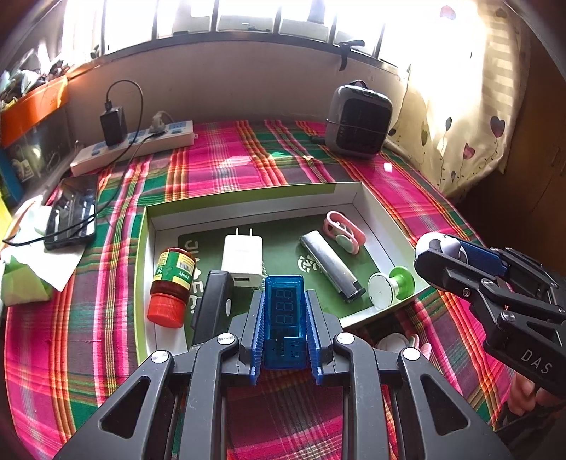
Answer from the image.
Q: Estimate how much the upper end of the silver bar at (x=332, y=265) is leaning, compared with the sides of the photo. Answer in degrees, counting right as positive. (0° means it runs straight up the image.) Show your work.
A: Ends: upper (x=307, y=231); lower (x=356, y=299)
Result: -36
